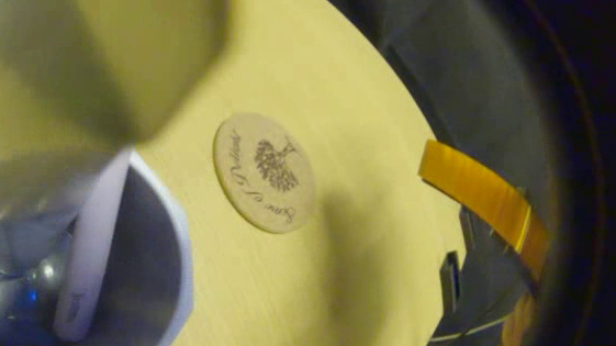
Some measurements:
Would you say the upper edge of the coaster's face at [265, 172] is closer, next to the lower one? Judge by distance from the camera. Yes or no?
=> No
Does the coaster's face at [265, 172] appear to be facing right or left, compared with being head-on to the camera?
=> Right
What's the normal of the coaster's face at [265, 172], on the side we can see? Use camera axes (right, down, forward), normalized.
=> [0.71, -0.37, -0.60]
